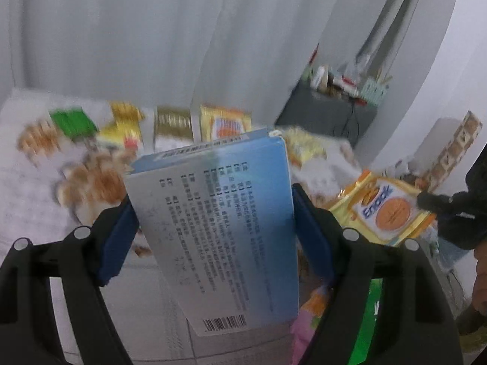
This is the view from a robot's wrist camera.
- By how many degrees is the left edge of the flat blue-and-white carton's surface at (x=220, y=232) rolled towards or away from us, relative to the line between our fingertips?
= 1° towards
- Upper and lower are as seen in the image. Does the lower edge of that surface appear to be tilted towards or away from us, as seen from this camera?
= away
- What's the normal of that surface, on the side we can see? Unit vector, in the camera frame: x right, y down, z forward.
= x=0.15, y=0.34, z=-0.93
